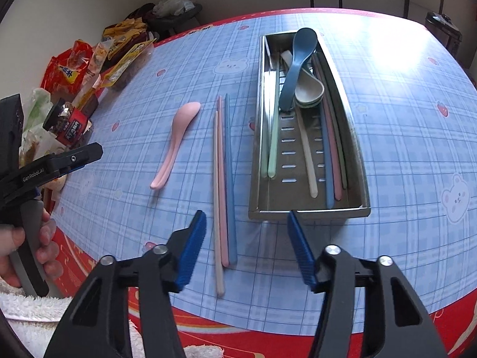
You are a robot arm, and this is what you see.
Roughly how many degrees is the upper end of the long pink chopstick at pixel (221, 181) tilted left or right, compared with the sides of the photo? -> 2 degrees left
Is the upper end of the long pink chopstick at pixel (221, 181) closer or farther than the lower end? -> farther
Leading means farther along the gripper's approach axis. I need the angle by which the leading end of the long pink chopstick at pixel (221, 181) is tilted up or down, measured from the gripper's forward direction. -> 48 degrees up
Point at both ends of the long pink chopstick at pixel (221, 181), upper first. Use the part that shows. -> (220, 96) and (226, 267)
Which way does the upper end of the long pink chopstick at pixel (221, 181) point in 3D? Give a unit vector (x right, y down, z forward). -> x=-0.07, y=-0.92, z=0.40
